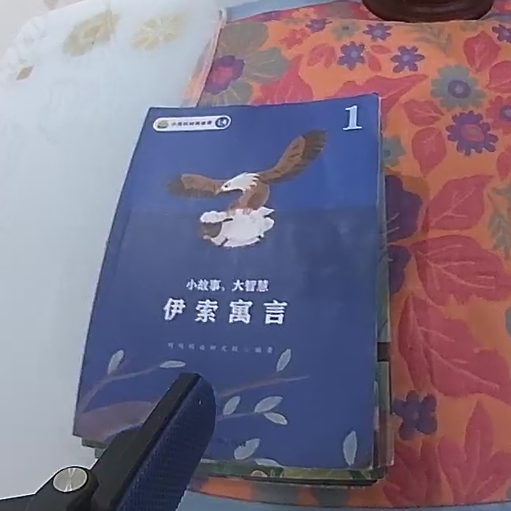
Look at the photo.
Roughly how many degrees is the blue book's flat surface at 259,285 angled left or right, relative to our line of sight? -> 17 degrees left
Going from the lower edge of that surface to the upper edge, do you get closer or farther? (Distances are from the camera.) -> farther
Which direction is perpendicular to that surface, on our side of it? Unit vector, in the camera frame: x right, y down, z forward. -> (-0.27, -0.43, -0.86)
